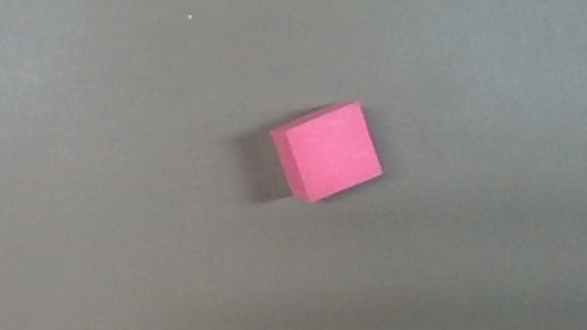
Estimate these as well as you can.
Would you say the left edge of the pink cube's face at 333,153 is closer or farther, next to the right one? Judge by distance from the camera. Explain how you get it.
Normal (right, down, forward): x=0.20, y=0.05, z=-0.98
Result: closer
